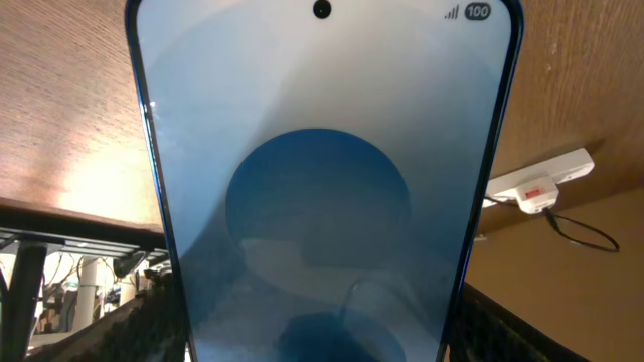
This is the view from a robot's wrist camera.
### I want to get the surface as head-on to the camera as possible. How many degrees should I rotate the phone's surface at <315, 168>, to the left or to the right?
turn it right by 2 degrees

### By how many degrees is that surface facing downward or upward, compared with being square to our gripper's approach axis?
up by 4 degrees

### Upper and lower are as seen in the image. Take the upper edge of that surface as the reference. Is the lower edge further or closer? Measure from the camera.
further

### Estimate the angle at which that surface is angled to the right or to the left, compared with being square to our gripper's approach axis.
left by 1 degree

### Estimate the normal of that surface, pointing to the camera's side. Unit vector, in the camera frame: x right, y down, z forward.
[-0.02, 0.37, -0.93]

